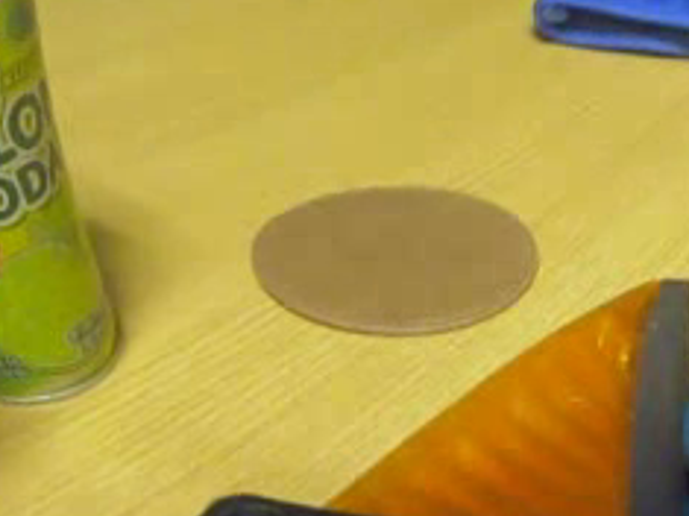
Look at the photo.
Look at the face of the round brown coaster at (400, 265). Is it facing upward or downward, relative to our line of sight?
Up.
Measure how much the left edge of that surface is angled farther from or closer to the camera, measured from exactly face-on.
4° farther.
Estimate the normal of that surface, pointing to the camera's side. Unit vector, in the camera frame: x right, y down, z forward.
(-0.06, -0.83, -0.55)
